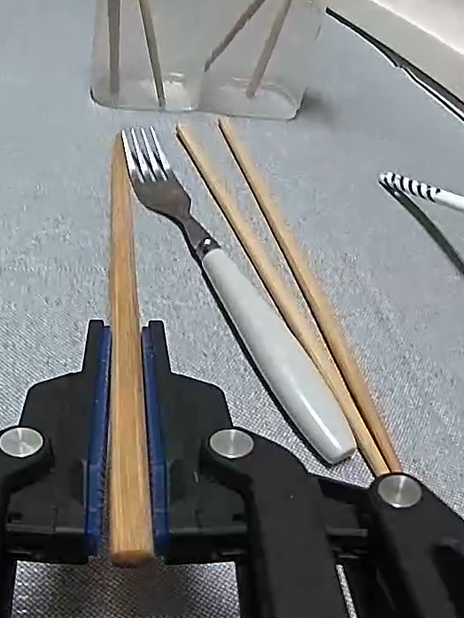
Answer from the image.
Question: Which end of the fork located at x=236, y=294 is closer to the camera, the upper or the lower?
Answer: Lower

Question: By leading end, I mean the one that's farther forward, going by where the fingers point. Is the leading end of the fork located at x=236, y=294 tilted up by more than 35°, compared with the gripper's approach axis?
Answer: No

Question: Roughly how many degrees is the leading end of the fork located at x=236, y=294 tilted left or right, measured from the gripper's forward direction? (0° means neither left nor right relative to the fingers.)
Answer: 18° left

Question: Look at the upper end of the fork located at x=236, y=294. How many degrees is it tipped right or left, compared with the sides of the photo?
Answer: 35° left

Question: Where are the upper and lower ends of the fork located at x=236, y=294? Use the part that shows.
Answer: x=122, y=131 and x=346, y=458

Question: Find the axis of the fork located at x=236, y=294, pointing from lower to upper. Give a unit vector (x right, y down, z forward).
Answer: [-0.44, -0.67, 0.60]

